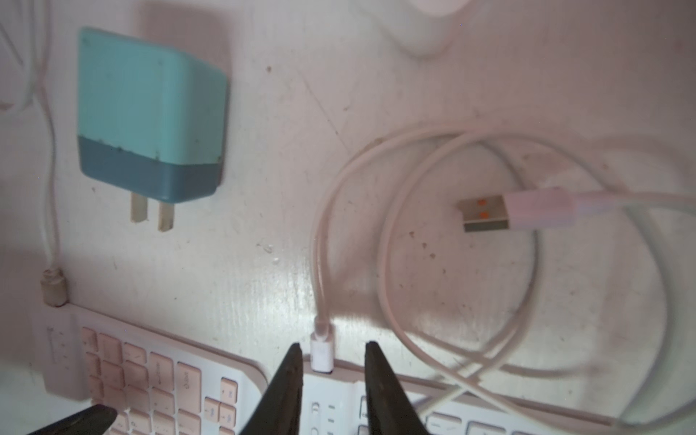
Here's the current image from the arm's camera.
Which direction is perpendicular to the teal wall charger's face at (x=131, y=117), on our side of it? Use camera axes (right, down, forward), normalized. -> (-0.13, 0.23, -0.96)
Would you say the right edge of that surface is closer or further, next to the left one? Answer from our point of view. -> Closer
